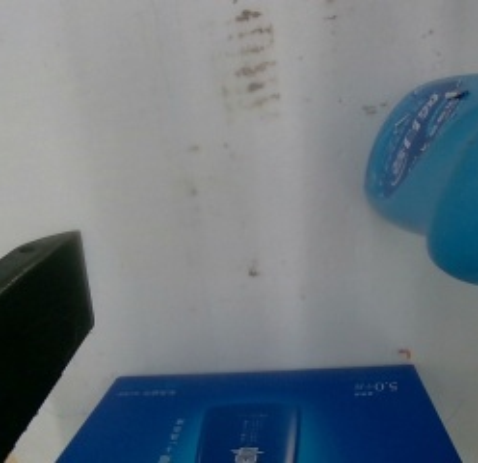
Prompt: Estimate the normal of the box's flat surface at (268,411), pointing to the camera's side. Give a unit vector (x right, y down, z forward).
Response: (-0.11, -0.97, -0.23)

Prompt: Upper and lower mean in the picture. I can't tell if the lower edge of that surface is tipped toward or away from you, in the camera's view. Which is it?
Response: Toward me.

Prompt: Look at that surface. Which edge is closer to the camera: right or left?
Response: The right edge.

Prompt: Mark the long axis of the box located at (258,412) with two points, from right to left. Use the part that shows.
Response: (449,407) and (66,417)

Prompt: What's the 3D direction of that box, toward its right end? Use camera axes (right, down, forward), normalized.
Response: (0.99, -0.08, -0.15)

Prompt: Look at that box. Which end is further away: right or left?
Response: The left end.

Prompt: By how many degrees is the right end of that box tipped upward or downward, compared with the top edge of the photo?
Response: 2 degrees upward.

